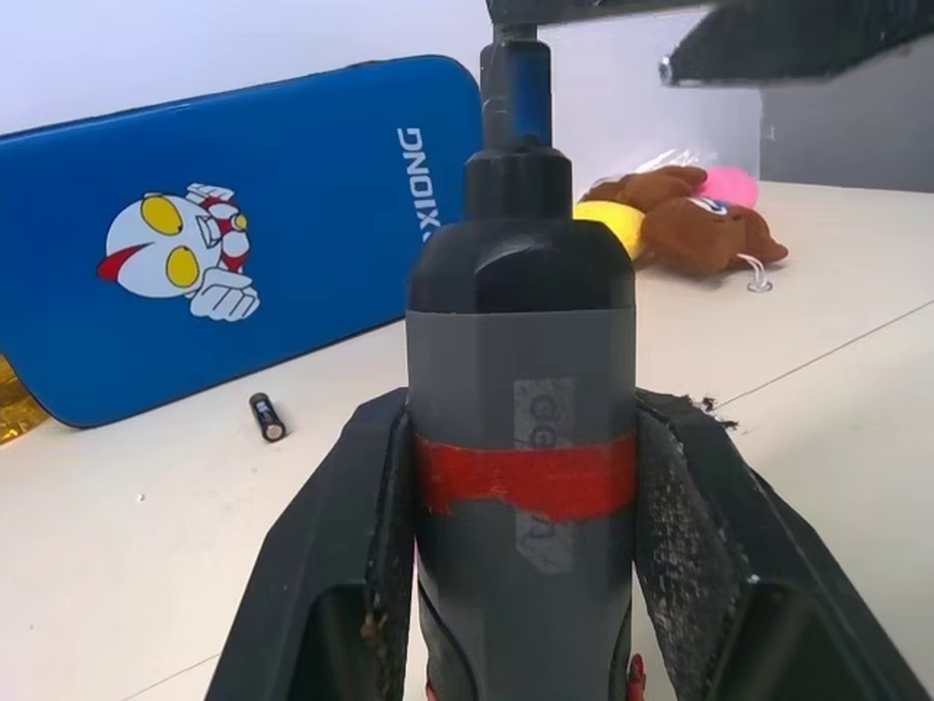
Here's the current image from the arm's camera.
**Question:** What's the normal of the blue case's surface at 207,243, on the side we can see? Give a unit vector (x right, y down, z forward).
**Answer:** [0.46, 0.32, -0.83]

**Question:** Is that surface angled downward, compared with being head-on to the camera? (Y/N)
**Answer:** Y

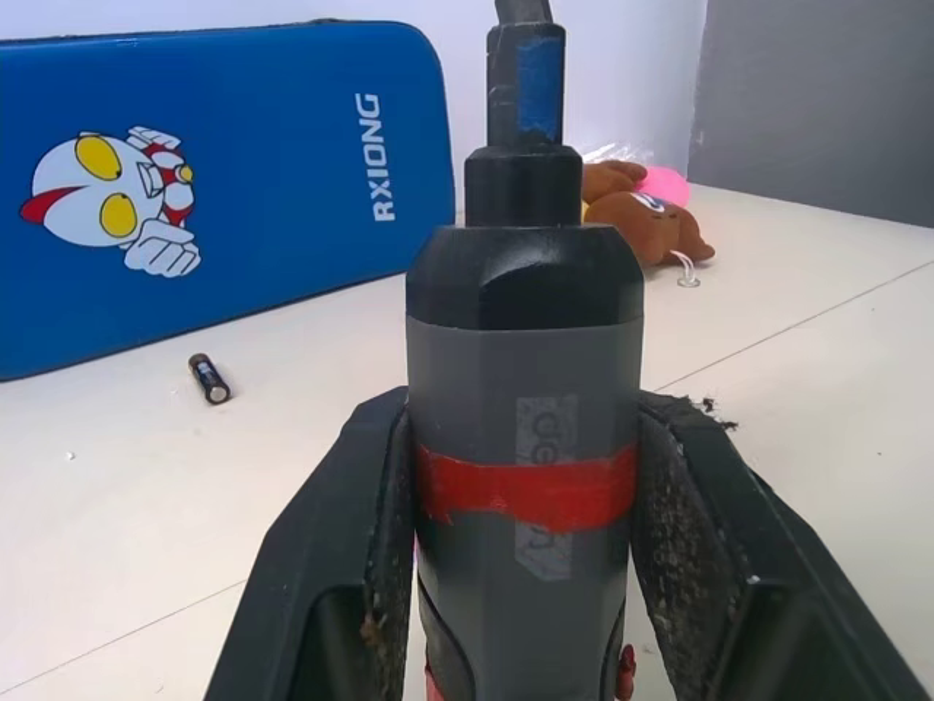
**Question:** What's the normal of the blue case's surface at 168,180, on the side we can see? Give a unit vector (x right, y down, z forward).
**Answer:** [0.56, 0.38, -0.74]

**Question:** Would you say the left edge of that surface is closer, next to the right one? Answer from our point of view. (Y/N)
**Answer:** Y

